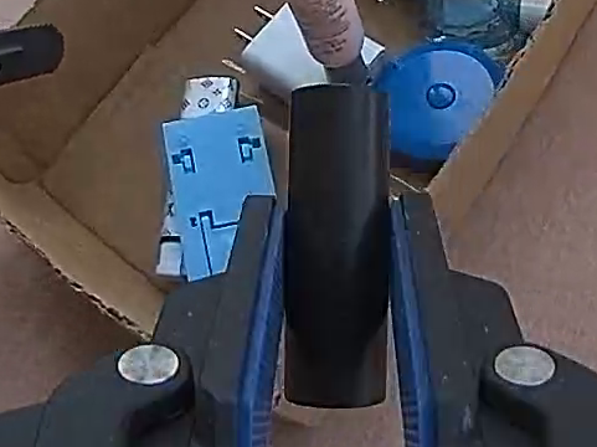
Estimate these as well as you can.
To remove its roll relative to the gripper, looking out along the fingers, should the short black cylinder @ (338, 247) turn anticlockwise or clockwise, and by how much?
Turn it anticlockwise by 1 deg.
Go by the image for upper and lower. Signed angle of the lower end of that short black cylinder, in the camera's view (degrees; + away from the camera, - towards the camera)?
2
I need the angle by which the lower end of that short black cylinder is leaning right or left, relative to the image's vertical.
Left by 1 deg.
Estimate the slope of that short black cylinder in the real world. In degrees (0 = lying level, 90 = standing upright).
21 deg.
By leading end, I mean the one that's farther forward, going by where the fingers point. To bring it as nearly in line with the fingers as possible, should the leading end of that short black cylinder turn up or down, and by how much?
Turn it down by 61 deg.
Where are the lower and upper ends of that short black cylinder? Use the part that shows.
(336, 408) and (341, 84)
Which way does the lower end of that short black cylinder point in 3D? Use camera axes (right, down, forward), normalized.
(-0.02, 1.00, 0.01)
